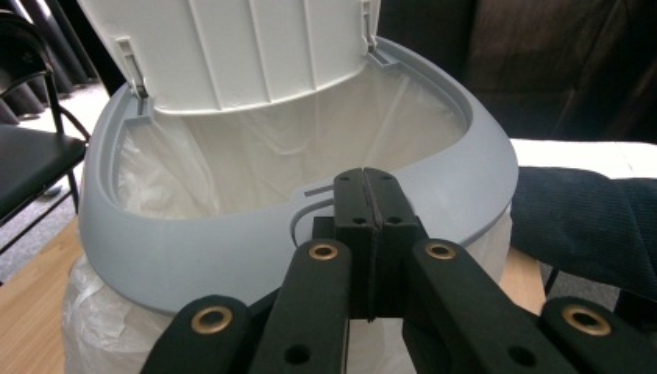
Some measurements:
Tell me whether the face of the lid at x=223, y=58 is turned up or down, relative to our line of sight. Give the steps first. Normal (right, down, forward): [0.36, 0.50, -0.79]
Result: down
